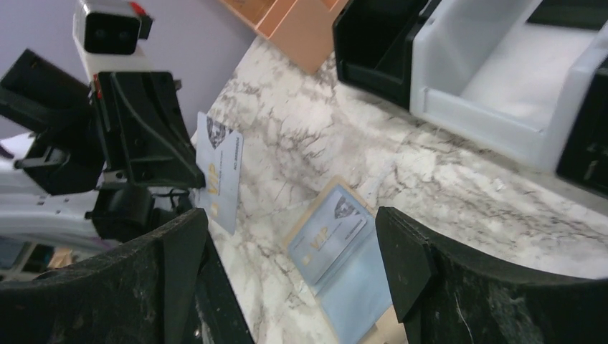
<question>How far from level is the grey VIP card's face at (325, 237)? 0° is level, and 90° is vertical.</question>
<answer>1°</answer>
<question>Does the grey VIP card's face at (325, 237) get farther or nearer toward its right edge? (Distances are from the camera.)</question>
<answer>nearer</answer>
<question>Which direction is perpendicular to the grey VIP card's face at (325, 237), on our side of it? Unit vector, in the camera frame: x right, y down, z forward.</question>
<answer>x=-0.67, y=-0.37, z=-0.65</answer>
